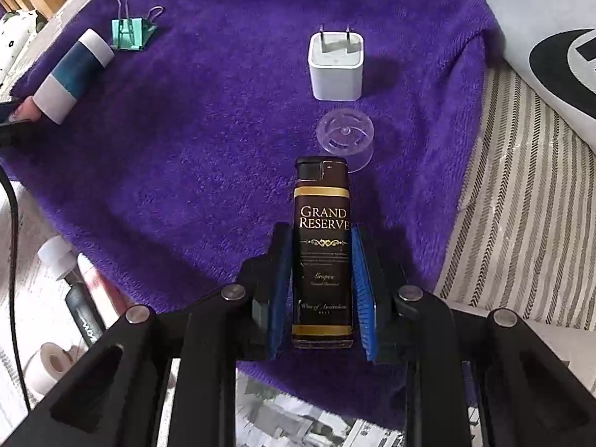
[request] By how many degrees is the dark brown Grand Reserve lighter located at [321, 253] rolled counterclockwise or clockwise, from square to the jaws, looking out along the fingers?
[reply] 0 degrees
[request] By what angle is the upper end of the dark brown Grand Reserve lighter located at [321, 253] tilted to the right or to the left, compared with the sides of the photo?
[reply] 0 degrees
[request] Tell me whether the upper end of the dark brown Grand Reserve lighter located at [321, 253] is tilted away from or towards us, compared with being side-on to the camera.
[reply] Away
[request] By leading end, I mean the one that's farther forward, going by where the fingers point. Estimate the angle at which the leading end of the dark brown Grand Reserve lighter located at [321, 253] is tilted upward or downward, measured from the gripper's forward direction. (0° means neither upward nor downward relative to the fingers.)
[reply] 49 degrees up
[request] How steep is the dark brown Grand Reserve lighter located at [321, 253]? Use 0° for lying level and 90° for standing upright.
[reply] 1 degree
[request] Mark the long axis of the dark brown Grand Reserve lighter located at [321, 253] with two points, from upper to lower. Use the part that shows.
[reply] [321, 156] and [322, 348]
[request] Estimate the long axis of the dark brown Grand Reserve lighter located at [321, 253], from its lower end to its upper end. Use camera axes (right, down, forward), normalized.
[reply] x=0.02, y=-0.97, z=0.24
